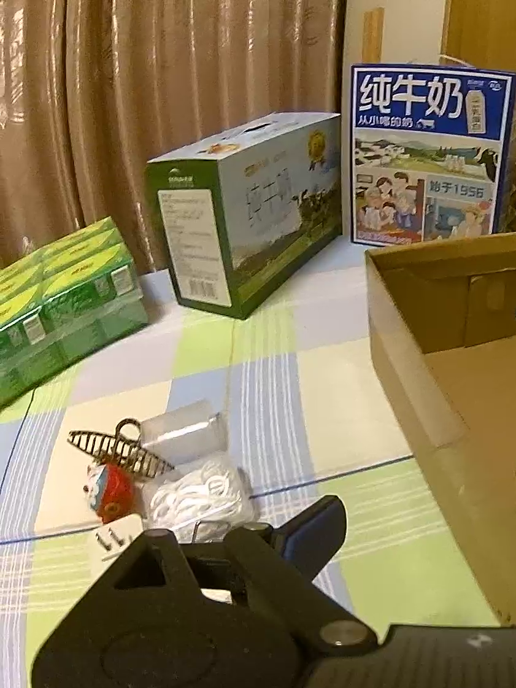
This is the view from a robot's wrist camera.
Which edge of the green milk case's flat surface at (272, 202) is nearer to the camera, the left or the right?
left

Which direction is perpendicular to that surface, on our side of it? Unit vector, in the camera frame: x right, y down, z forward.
[0.80, 0.19, -0.56]

